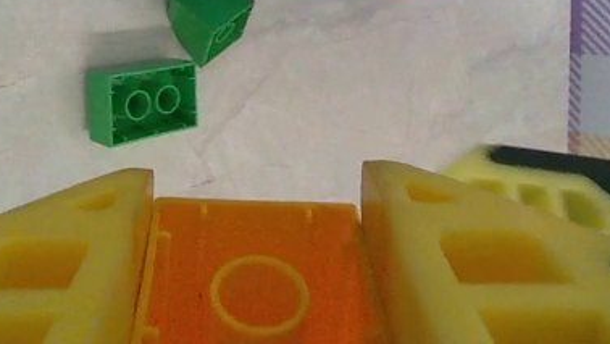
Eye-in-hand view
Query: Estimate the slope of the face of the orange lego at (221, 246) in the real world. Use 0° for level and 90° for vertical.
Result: 52 deg
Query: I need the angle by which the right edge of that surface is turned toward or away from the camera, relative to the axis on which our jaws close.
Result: 4 deg away from the camera
